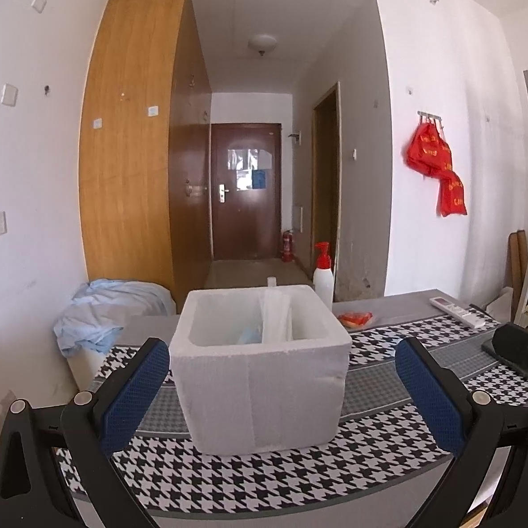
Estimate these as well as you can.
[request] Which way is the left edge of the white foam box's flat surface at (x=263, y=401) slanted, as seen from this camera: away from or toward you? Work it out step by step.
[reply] Normal (right, down, forward): (0.12, 0.26, -0.96)
Result: toward
